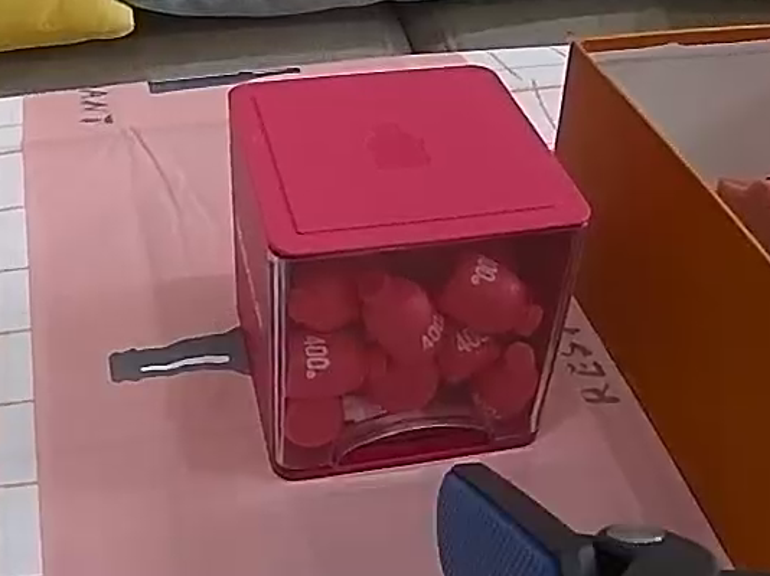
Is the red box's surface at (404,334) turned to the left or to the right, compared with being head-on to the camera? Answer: to the right
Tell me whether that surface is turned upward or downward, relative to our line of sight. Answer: downward
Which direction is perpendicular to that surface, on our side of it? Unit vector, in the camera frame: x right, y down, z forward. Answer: [0.26, 0.59, -0.77]
